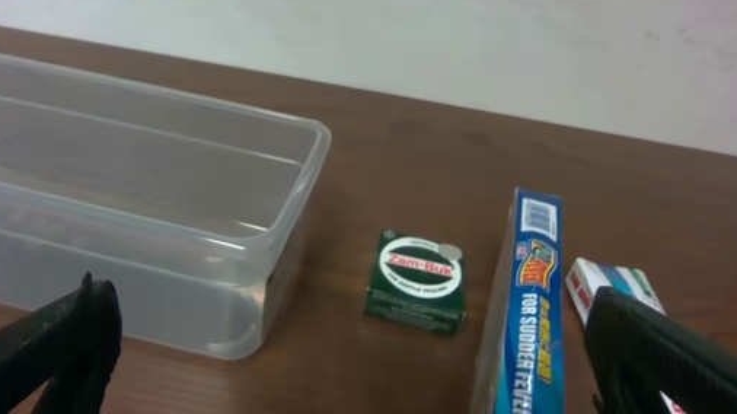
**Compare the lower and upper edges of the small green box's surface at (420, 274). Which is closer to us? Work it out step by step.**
Normal (right, down, forward): x=0.13, y=-0.77, z=-0.63
Result: The lower edge.

